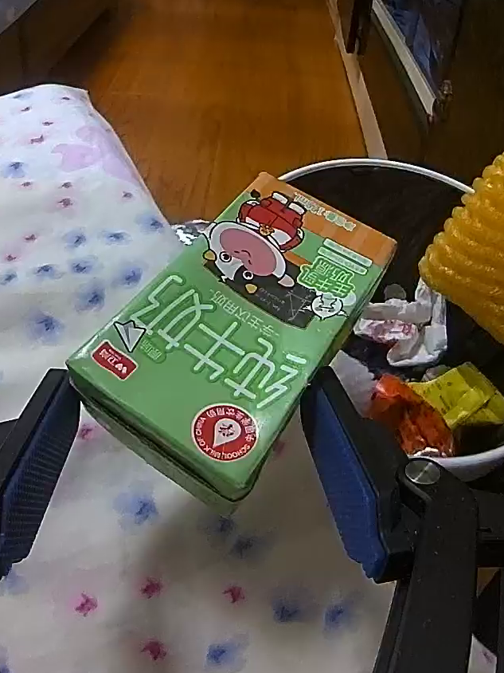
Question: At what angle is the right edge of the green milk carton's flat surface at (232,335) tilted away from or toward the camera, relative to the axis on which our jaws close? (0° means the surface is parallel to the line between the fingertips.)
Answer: 1° away

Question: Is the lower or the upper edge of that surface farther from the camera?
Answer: upper

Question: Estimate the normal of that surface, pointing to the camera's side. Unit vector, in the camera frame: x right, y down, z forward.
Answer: [0.15, -0.52, -0.84]

